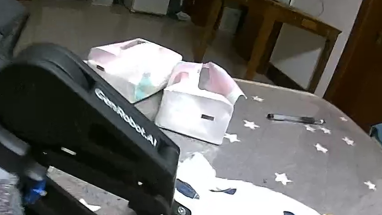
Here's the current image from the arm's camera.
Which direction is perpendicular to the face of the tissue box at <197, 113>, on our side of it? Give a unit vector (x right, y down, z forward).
x=-0.08, y=0.33, z=-0.94
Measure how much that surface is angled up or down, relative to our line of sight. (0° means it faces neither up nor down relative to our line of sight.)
down by 21 degrees
